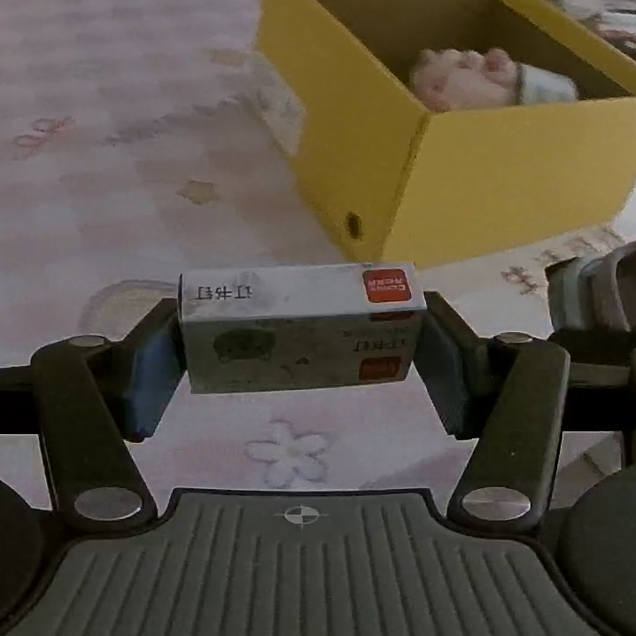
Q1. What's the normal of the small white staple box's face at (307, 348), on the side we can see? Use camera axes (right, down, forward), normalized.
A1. x=0.12, y=0.71, z=-0.69

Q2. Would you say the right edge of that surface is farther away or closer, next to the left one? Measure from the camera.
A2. farther away

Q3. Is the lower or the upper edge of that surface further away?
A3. lower

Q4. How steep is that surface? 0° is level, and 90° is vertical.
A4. 86 deg

